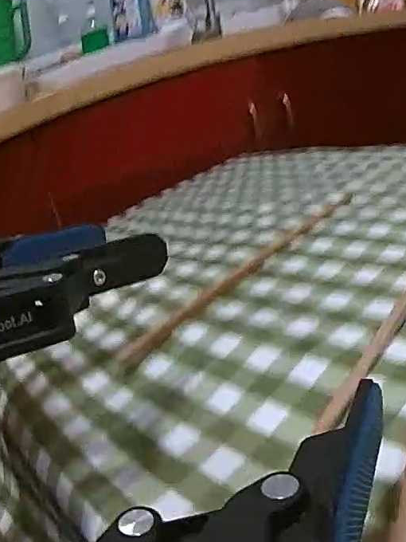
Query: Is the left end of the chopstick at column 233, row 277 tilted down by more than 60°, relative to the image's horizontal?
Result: No.
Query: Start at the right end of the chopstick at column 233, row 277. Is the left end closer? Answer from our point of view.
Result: Yes.
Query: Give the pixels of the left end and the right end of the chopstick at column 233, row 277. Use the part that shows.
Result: column 122, row 364 and column 350, row 195
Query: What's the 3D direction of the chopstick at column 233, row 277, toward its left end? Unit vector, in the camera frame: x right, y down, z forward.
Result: x=-0.71, y=0.47, z=-0.52
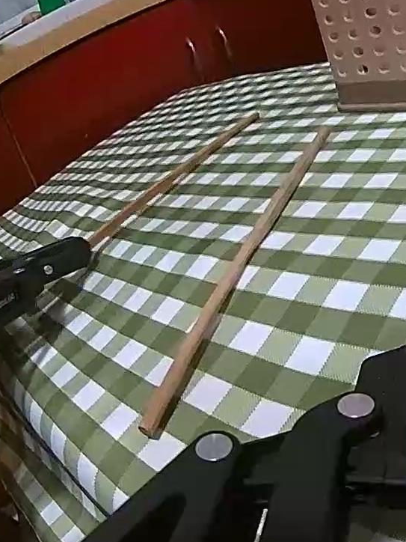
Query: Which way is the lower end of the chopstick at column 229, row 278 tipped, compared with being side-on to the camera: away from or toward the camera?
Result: Toward.
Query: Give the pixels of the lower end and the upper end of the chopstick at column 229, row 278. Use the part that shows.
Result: column 145, row 434 and column 329, row 127
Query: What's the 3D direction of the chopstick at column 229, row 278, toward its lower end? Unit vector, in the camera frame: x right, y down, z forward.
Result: x=-0.47, y=0.66, z=-0.59
